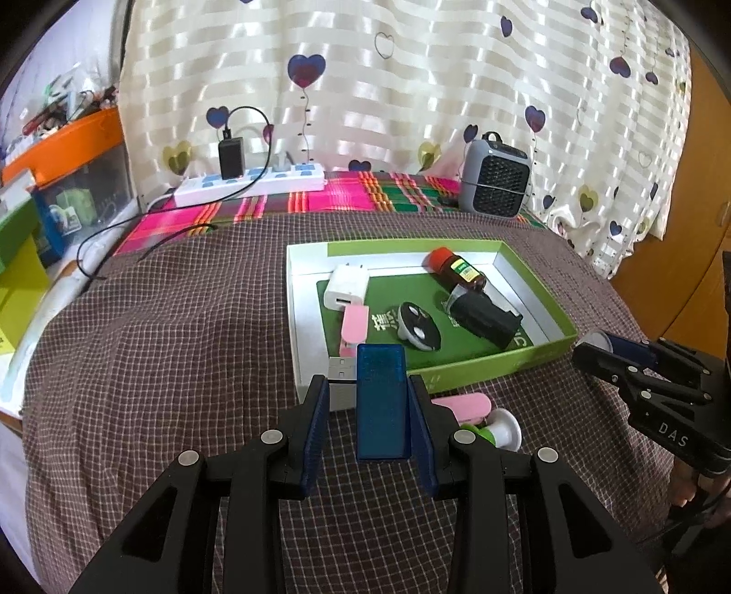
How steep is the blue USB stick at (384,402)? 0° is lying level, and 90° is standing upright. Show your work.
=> Ends: upper (382,343); lower (385,461)
Axis, lower to upper (right, down, forward): [-0.01, -0.81, 0.59]
Up: [0.10, -0.73, -0.68]
Result: 11°
